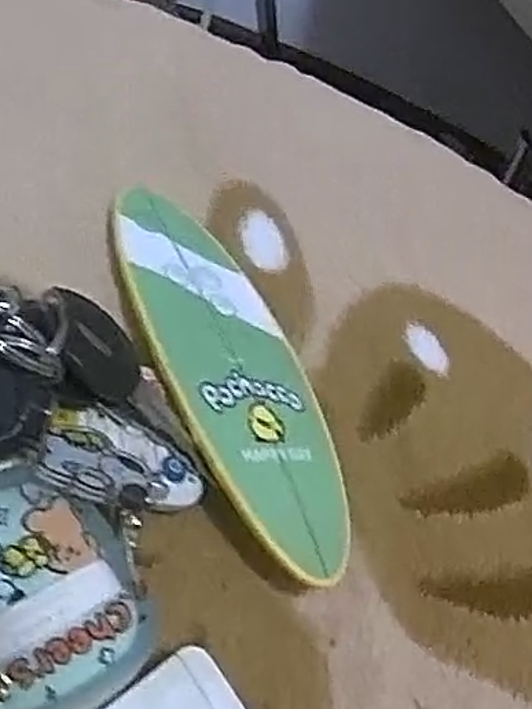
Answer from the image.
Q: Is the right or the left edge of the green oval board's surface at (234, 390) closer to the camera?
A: The left edge.
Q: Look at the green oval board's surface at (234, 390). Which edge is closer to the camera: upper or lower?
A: The lower edge.
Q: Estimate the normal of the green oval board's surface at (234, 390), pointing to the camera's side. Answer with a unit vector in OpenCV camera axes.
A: (0.51, -0.66, -0.55)
